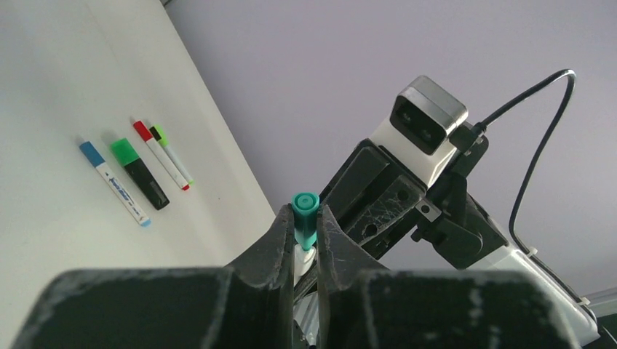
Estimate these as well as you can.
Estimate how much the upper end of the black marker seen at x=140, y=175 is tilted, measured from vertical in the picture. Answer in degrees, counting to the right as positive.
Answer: -37
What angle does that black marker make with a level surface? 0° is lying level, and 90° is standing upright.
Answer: 1°
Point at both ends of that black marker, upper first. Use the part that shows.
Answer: x=115, y=141 and x=164, y=206
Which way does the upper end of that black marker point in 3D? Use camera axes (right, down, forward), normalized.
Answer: [-0.49, -0.83, -0.26]
